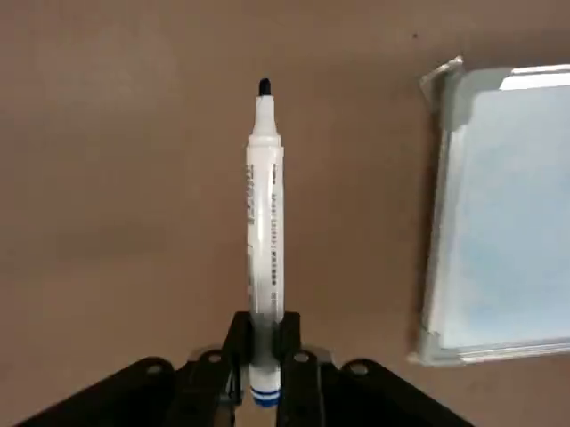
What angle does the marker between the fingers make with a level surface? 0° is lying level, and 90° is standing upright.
11 degrees

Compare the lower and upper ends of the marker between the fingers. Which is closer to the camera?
the upper end

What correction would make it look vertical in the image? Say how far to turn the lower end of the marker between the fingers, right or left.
0 degrees

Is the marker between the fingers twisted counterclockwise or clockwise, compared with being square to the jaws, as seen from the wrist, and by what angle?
1 degree clockwise

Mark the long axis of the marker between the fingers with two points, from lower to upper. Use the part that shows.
(x=263, y=407) and (x=265, y=78)

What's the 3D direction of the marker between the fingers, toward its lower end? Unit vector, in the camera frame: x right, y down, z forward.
x=-0.02, y=0.99, z=0.15

